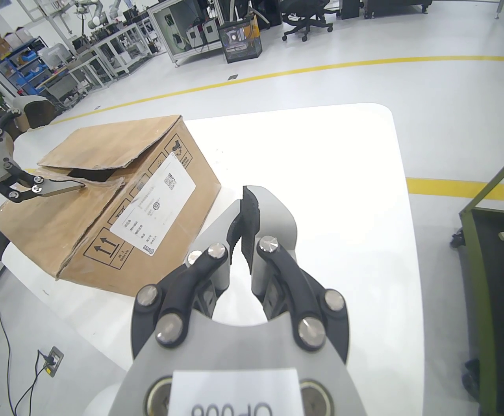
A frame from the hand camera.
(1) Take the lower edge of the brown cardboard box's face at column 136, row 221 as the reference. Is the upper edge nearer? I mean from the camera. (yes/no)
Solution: Yes.
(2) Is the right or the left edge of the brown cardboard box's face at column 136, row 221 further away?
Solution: Right.
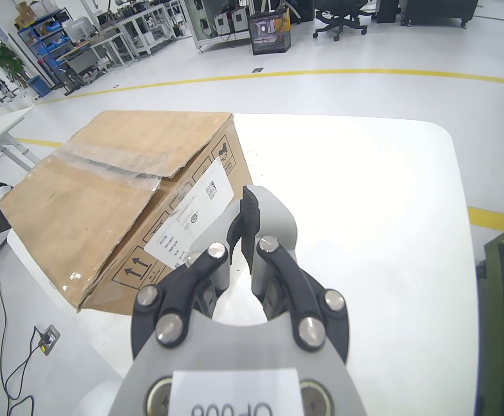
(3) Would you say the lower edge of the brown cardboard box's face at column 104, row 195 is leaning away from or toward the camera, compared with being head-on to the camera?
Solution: Toward.
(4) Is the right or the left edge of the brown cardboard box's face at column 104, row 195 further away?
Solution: Left.
